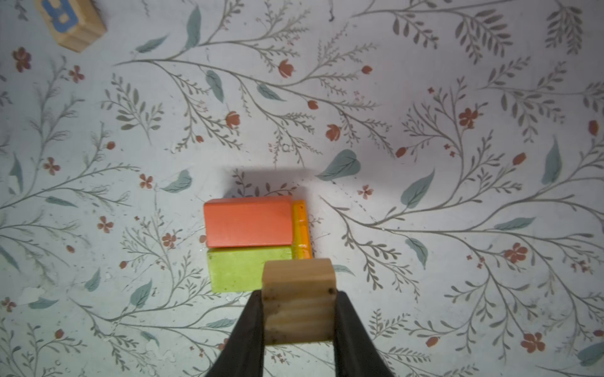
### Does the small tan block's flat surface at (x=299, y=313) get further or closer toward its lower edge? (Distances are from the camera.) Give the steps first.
Normal (right, down, forward): [0.04, 0.25, -0.97]
Result: further

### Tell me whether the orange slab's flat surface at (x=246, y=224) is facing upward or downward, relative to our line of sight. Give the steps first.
Normal (right, down, forward): [-0.04, 0.17, -0.99]
Result: down

